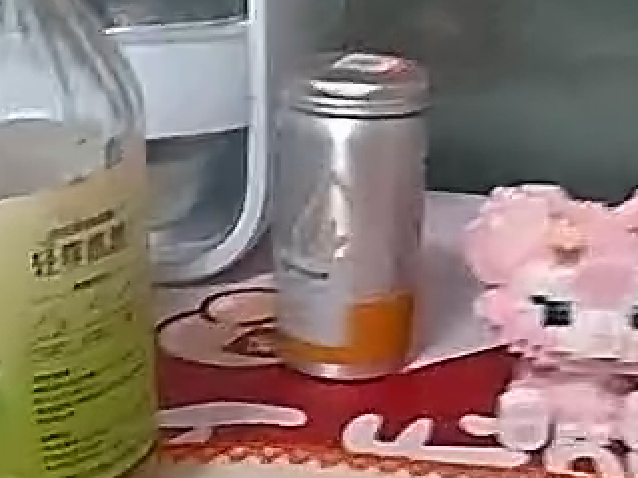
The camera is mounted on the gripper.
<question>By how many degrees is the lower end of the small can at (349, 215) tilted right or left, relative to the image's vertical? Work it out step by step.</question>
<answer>Ends: lower (339, 380); upper (359, 52)
Result: 4° left.</answer>
